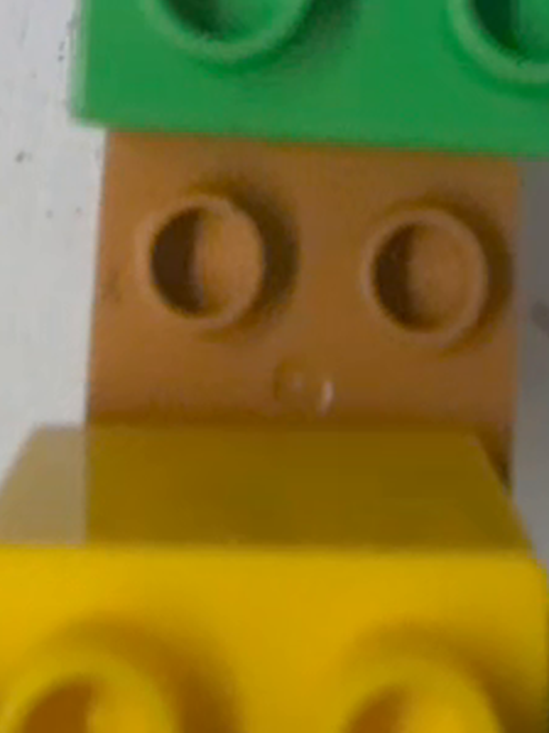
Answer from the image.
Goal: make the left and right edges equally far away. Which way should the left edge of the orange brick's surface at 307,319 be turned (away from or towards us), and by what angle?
turn it away from us by 1°
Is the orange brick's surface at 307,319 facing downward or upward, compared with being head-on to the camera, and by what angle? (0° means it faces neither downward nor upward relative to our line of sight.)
downward by 19°
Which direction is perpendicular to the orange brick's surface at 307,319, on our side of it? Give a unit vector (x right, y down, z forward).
x=0.00, y=0.35, z=-0.94
